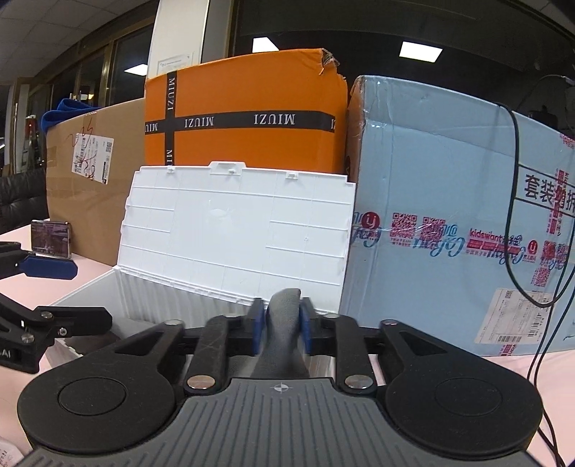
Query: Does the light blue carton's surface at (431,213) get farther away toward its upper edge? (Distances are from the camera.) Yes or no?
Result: No
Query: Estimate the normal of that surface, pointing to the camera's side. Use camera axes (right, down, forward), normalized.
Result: [-0.19, 0.25, -0.95]
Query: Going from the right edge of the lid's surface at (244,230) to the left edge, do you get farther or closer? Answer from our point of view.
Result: Farther
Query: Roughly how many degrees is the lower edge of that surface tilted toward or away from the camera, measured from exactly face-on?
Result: Toward the camera by 9°
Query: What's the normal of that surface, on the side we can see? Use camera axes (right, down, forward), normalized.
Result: [-0.20, -0.13, -0.97]
